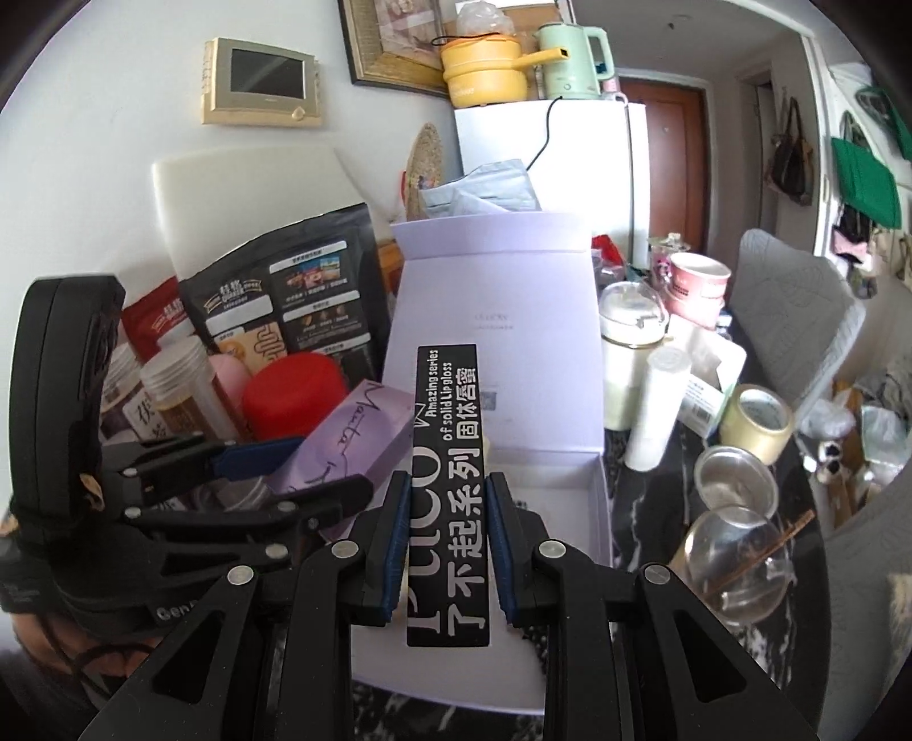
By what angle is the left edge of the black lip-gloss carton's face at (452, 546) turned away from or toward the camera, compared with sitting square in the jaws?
Away by 4 degrees
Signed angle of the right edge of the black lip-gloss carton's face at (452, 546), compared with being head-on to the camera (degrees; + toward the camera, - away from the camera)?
3
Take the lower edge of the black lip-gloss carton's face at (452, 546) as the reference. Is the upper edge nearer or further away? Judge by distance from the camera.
Further away
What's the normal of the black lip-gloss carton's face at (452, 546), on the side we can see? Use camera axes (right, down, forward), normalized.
x=-0.04, y=-0.65, z=-0.76
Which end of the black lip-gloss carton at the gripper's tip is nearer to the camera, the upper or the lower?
Lower
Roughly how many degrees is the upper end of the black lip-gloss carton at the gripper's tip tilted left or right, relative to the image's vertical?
Left by 1 degree
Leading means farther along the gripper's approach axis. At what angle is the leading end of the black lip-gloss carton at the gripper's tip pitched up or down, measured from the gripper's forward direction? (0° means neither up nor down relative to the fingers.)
Up by 38 degrees
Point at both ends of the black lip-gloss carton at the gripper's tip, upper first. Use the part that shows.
(445, 344) and (449, 648)
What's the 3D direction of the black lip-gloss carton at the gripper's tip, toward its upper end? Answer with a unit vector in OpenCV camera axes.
x=-0.02, y=-0.77, z=0.64
